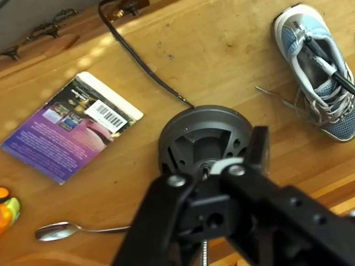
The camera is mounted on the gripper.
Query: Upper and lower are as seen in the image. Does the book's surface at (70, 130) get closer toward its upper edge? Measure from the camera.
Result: Yes.
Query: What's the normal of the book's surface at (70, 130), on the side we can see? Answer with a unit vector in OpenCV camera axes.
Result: (-0.10, 0.49, -0.86)
